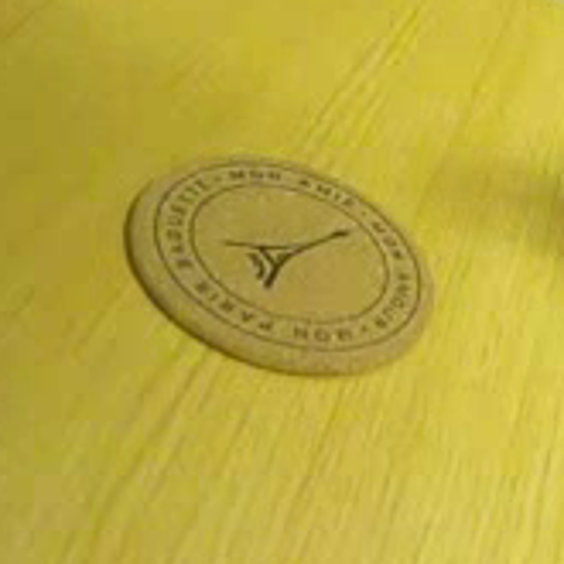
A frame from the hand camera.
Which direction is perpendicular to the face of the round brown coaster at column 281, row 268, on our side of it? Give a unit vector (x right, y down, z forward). x=0.29, y=-0.67, z=-0.68
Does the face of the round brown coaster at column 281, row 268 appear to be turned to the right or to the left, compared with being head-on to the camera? To the right.
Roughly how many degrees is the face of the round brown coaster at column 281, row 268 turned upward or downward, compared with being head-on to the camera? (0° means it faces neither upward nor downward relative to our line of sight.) Upward by 45 degrees.
